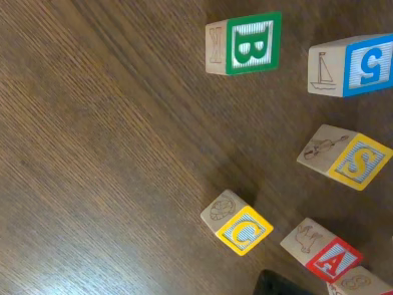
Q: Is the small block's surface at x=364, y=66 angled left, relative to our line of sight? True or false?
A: False
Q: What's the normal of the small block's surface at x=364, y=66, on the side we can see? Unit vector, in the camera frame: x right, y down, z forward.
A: x=0.35, y=0.25, z=-0.90
